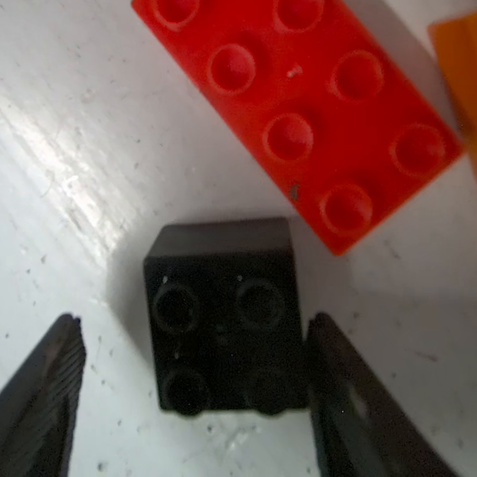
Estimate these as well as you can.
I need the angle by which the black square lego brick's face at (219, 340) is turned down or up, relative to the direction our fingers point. 24° up
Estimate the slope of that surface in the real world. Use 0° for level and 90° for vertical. 1°
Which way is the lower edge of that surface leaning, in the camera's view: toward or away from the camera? Away
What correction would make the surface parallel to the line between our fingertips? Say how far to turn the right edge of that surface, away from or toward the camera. Turn it 6° away from the camera
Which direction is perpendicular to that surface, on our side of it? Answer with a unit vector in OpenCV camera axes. x=-0.01, y=0.34, z=-0.94
